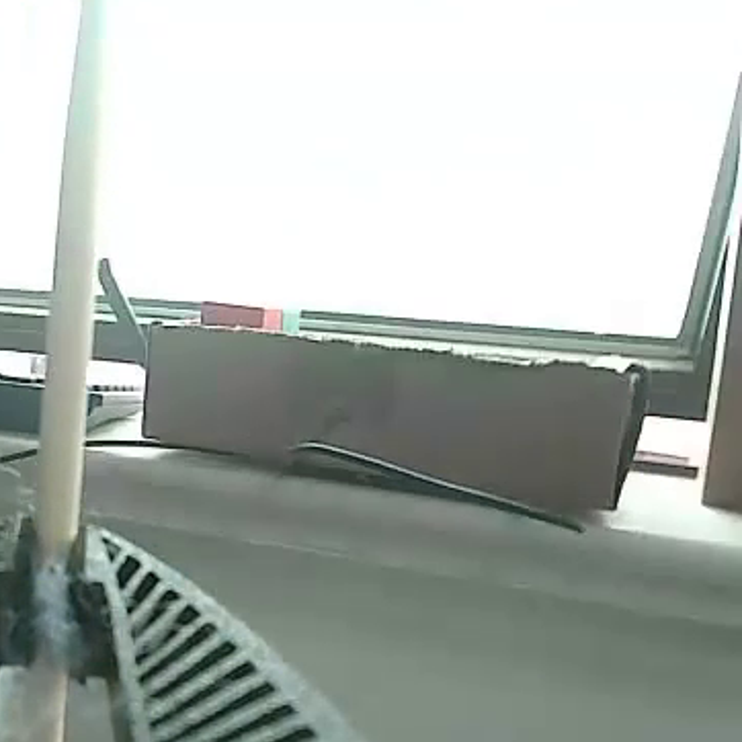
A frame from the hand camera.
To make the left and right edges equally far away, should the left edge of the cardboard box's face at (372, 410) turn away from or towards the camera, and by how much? Turn it 7 degrees towards the camera
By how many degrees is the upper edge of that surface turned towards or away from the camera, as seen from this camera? 6 degrees towards
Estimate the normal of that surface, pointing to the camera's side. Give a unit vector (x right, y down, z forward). (-0.13, 0.07, -0.99)
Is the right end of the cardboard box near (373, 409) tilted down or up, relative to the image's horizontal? Down
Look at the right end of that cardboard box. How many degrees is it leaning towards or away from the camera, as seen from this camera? 7 degrees towards
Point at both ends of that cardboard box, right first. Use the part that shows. (638, 455) and (145, 370)
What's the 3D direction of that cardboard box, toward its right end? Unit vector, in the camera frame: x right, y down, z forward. (0.98, 0.16, -0.12)
